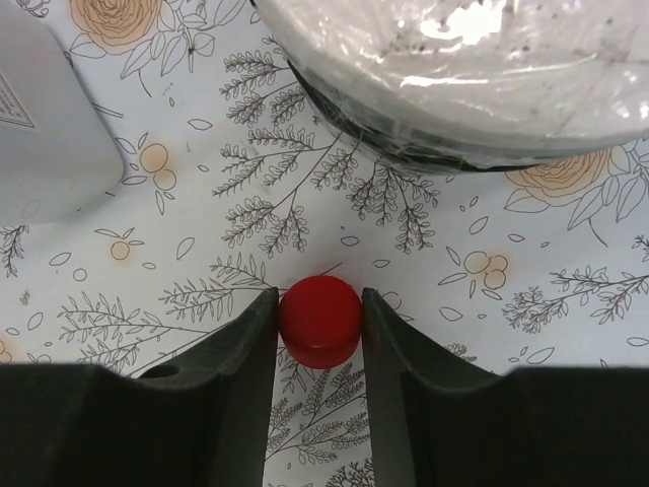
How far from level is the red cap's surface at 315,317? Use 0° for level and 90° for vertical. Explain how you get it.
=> Normal (right, down, forward): x=-0.04, y=-0.45, z=-0.89
Up: x=-0.11, y=0.09, z=-0.99
Result: 32 deg
